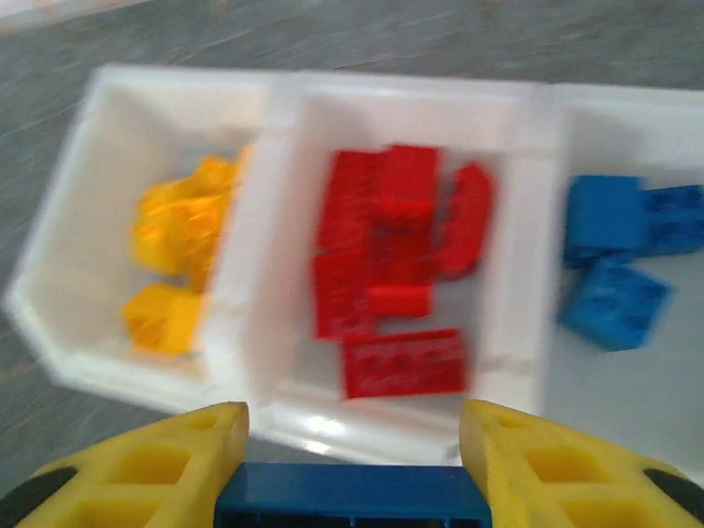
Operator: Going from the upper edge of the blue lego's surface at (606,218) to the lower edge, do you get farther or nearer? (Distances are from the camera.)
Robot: Nearer.
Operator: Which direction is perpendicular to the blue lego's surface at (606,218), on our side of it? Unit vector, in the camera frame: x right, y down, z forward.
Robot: [-0.20, -0.27, -0.94]
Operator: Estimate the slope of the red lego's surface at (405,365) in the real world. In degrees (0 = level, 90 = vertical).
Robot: 3 deg.
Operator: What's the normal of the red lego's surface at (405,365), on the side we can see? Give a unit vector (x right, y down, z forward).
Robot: [-0.21, -0.22, -0.95]
